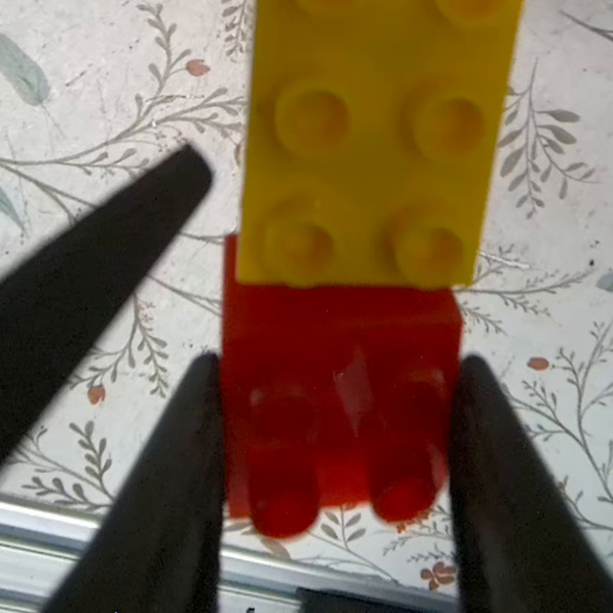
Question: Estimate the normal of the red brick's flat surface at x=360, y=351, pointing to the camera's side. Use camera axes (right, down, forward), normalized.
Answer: x=0.16, y=0.48, z=-0.86

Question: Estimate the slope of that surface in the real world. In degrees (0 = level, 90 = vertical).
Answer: 12 deg

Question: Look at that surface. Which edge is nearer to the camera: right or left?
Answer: The left edge

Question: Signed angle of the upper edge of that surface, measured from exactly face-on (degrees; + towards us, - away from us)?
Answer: 33

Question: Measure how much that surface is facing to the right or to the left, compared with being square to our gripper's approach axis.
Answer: 14 deg to the right

